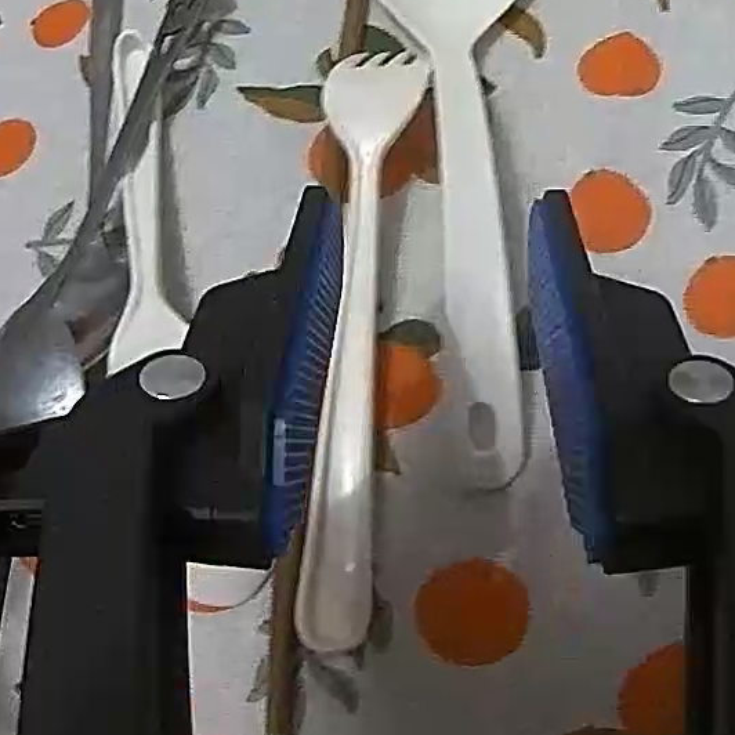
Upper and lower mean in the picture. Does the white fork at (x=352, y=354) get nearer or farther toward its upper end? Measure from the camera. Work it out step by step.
Ends: upper (x=375, y=51); lower (x=334, y=652)
Axis, lower to upper (right, down, forward): x=0.06, y=-0.98, z=0.19
Result: farther
